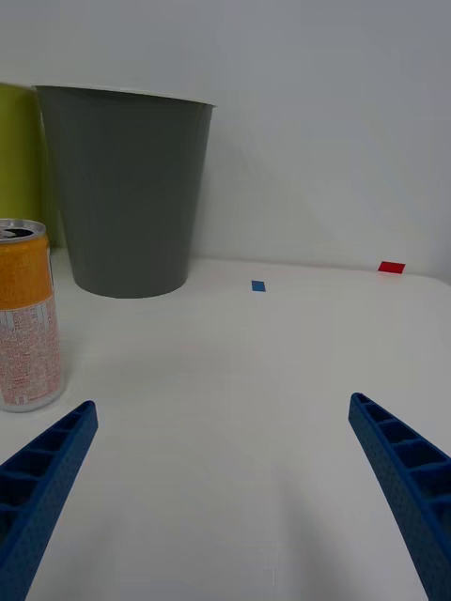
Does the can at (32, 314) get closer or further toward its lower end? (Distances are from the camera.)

Further.

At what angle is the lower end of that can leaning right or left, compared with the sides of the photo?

3 degrees right.

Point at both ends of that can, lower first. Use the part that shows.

(37, 409) and (28, 220)

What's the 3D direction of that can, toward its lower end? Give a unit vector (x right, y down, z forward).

x=-0.15, y=0.92, z=0.36

